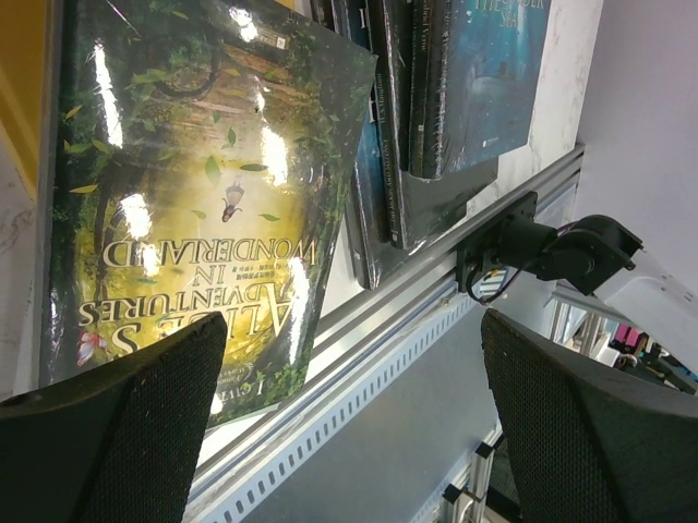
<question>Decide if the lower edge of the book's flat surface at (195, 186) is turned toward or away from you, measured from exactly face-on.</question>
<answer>Away</answer>
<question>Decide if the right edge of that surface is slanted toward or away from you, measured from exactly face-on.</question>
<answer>Away</answer>
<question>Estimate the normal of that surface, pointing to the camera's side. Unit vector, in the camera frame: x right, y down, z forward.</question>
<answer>[0.72, 0.33, -0.61]</answer>
